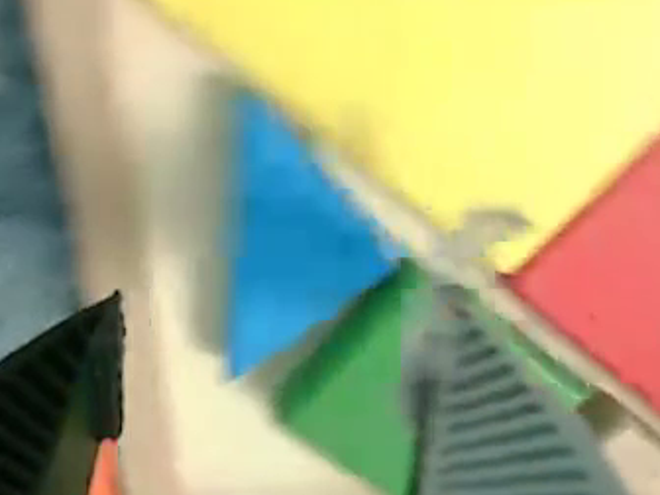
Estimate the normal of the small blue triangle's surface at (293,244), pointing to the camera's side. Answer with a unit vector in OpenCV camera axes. (0.11, 0.43, -0.90)
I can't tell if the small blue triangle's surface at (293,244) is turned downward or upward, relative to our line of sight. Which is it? down
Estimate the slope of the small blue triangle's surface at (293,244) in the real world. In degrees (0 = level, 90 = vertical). 1 degree
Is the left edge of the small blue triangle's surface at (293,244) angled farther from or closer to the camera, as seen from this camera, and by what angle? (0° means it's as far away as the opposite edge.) closer by 5 degrees
